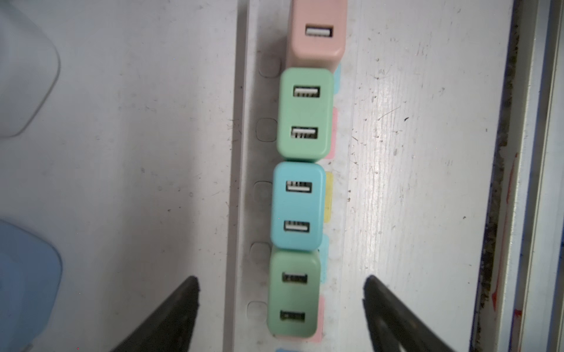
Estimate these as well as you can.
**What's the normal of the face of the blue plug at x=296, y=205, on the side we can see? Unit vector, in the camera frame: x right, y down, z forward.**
(-0.04, 0.05, -1.00)

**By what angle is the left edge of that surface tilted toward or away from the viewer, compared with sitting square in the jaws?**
away from the viewer by 3°

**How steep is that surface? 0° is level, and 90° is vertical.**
1°

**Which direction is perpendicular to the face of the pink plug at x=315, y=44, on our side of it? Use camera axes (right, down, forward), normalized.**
(0.02, 0.09, -1.00)

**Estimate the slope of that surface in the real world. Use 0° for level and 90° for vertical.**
4°

